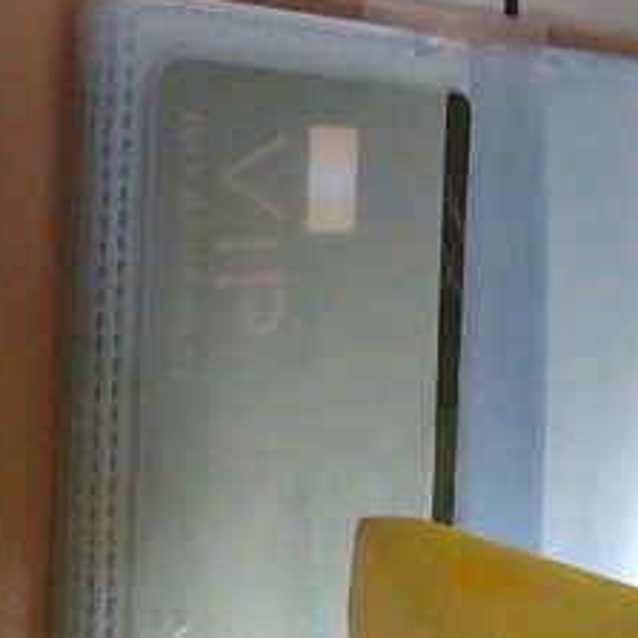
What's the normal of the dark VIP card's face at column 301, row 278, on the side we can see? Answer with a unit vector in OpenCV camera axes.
x=0.77, y=0.14, z=-0.62
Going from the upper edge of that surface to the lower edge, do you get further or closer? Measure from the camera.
further
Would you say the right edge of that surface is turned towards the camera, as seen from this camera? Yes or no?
no
